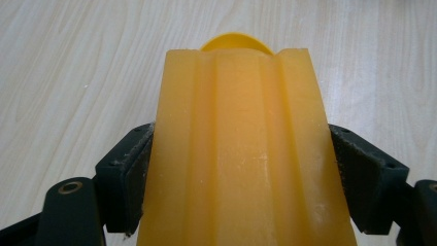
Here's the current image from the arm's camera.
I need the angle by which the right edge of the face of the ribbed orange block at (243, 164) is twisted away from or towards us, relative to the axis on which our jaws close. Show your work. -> Normal (right, down, forward): (-0.01, -0.39, -0.92)
Line between the fingertips: (1.00, 0.00, 0.00)
Result: towards us by 1°
